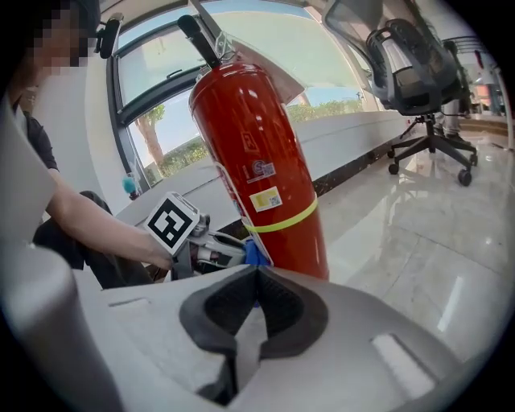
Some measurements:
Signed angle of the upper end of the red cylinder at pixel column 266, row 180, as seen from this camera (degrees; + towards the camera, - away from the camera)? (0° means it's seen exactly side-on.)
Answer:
19
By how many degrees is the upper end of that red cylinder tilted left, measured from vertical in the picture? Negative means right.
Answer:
28
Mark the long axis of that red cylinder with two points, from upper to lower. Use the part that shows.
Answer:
column 205, row 73 and column 315, row 283
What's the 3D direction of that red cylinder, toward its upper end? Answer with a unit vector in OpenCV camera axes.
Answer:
(-0.47, -0.84, -0.27)
